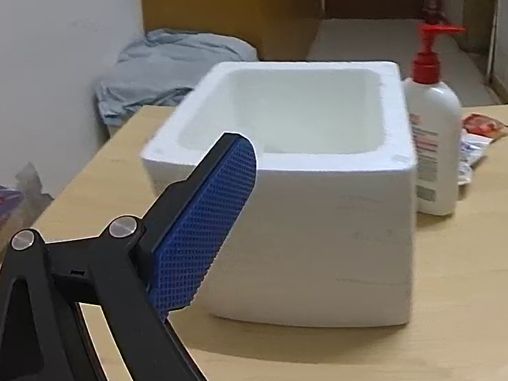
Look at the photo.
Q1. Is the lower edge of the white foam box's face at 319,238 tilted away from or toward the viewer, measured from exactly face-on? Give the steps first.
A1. Normal (right, down, forward): (-0.23, 0.61, -0.76)
Result: away from the viewer

